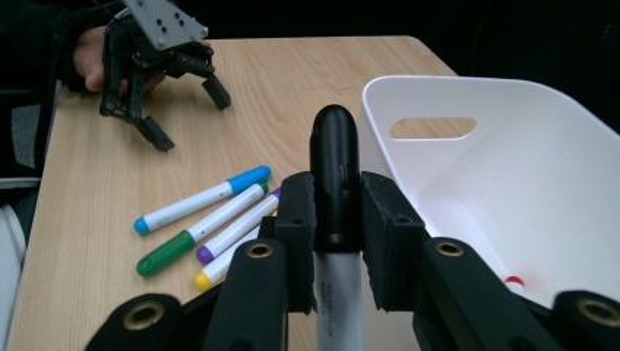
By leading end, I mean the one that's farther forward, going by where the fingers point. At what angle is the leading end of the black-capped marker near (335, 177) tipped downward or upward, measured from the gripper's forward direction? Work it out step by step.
Ends: upper (330, 104); lower (341, 251)
Axis, lower to upper (right, down, forward): [-0.04, -0.96, 0.28]
Fingers: [-0.01, -0.31, 0.95]
Result: 56° upward

